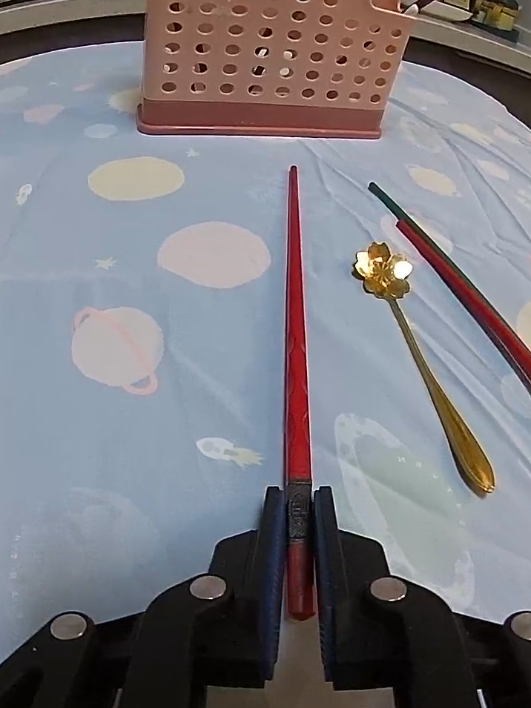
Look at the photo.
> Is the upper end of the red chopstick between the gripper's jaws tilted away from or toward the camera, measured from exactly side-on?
away from the camera
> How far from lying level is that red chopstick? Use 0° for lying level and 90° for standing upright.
3 degrees
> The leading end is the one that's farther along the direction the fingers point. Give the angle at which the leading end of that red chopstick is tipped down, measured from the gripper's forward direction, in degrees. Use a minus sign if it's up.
-36
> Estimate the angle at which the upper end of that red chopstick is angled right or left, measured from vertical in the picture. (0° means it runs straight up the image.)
1 degree left
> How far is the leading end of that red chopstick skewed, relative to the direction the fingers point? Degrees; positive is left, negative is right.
1
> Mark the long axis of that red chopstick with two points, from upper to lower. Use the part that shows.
x=292, y=165 and x=299, y=619
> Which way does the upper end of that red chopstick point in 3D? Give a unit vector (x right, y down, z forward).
x=0.03, y=-0.74, z=0.67
